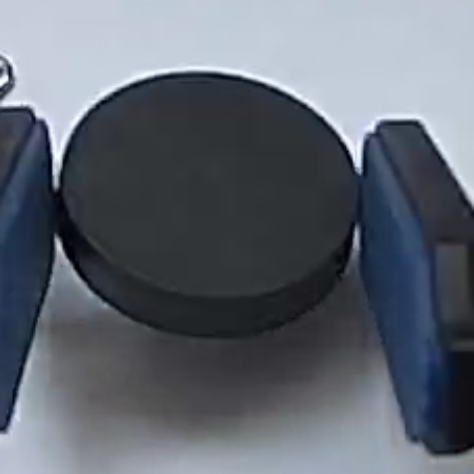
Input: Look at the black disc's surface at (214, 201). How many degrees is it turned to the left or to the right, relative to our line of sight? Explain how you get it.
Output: Normal (right, down, forward): x=0.05, y=-0.52, z=-0.85
Result: Right by 3°
